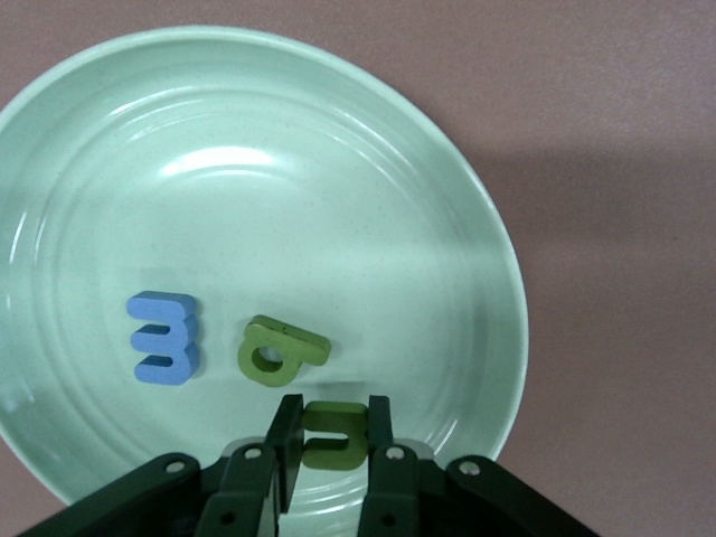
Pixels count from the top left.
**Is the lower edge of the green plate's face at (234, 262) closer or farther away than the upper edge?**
Farther away.

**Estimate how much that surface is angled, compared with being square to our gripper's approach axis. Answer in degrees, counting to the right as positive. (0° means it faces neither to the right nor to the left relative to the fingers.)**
-6

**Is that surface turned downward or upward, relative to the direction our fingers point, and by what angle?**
11 degrees downward.

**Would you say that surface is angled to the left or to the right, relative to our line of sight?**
To the left.

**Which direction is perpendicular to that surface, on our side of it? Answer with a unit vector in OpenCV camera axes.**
(-0.10, 0.27, -0.96)

